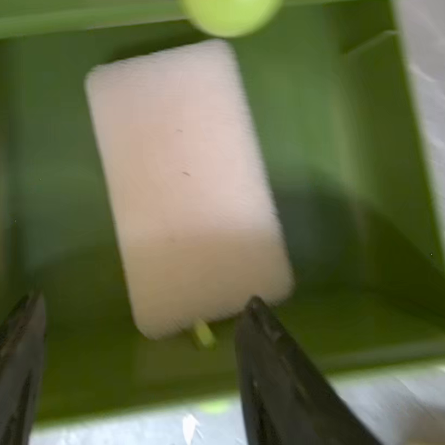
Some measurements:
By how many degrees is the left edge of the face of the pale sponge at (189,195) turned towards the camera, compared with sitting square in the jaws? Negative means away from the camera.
2
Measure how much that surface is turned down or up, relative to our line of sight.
6° down.
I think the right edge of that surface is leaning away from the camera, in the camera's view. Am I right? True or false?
True.
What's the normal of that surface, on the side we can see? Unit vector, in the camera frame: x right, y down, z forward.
x=0.26, y=0.17, z=-0.95
